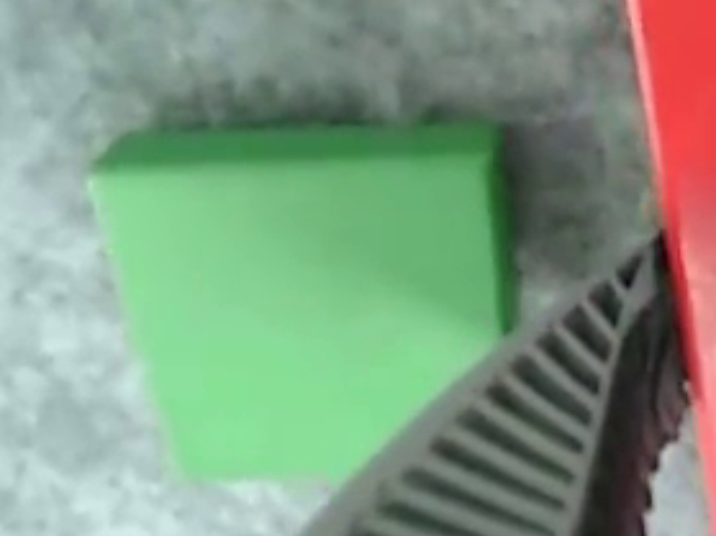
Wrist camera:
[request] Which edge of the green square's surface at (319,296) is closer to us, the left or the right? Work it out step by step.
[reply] Normal (right, down, forward): (-0.20, 0.53, -0.82)
Result: the right edge
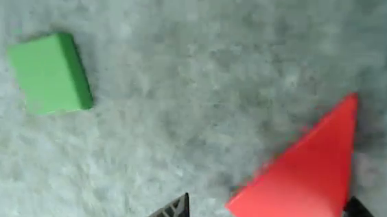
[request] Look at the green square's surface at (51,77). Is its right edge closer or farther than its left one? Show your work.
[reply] Normal (right, down, forward): (-0.40, 0.22, -0.89)
Result: closer
